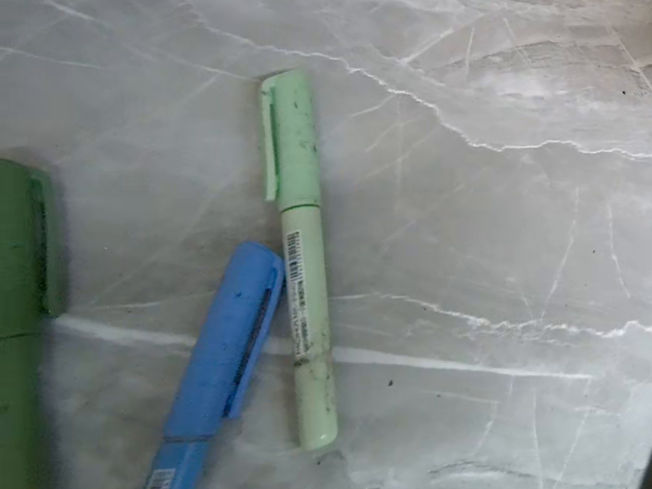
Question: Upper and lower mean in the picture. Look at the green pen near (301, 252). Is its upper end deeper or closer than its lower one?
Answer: Deeper.

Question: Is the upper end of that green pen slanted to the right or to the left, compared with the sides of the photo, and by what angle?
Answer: 6 deg left.

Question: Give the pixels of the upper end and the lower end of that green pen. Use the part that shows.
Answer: (281, 70) and (323, 446)

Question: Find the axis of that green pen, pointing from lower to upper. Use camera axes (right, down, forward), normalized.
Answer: x=-0.17, y=-0.95, z=0.25

